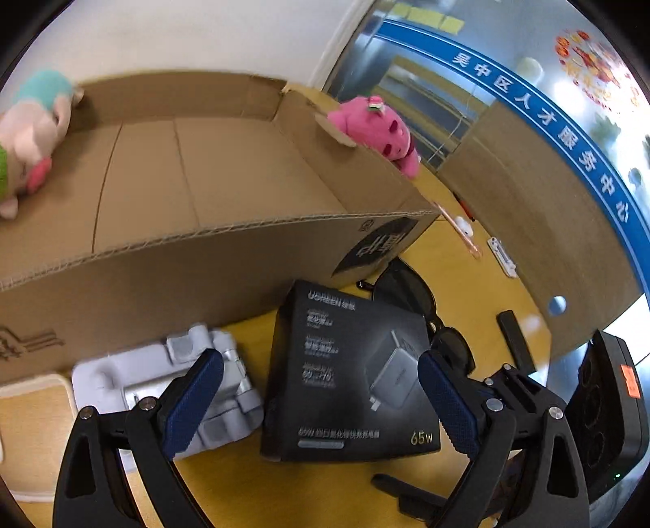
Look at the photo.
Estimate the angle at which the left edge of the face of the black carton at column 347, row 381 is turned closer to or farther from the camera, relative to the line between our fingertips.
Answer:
23 degrees closer to the camera.
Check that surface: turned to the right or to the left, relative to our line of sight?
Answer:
To the right.
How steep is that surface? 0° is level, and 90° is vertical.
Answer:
1 degree.
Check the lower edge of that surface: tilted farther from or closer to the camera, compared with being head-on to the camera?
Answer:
Closer to the camera.
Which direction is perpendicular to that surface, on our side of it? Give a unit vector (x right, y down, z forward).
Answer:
x=0.42, y=-0.59, z=-0.69
